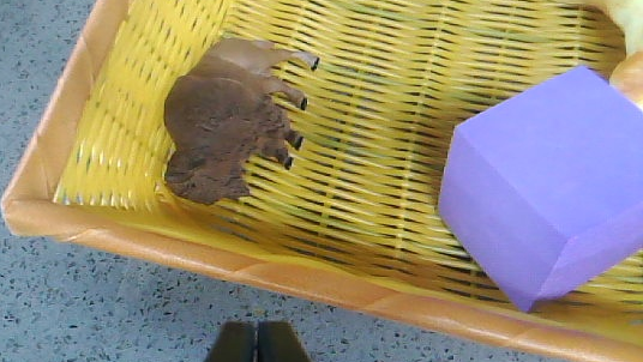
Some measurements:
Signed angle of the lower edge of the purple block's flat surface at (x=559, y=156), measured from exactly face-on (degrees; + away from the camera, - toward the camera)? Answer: -40
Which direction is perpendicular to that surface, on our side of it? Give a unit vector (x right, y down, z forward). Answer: [-0.04, -0.59, -0.81]
